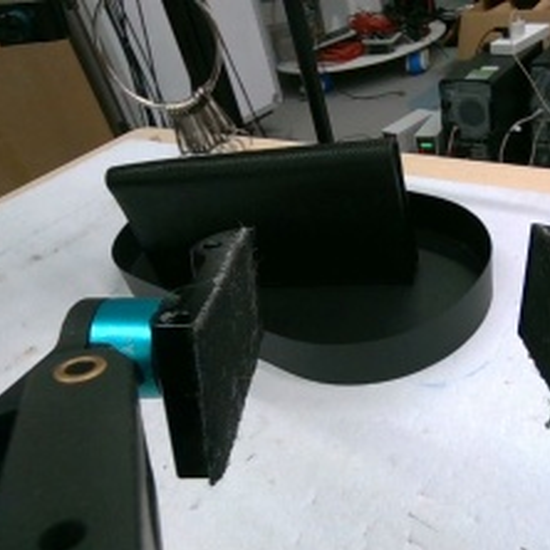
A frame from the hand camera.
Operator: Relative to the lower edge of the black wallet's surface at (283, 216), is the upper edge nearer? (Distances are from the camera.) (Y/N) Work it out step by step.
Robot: Normal (right, down, forward): (-0.31, 0.62, -0.72)
Result: Y
